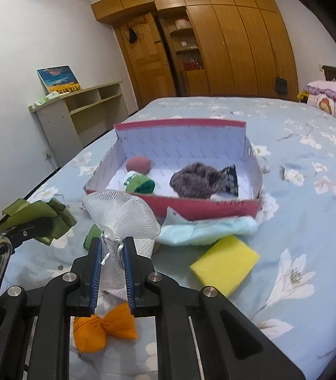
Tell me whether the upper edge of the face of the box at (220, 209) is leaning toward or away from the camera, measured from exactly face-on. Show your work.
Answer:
Normal (right, down, forward): (-0.12, 0.60, -0.79)
Result: Toward the camera.
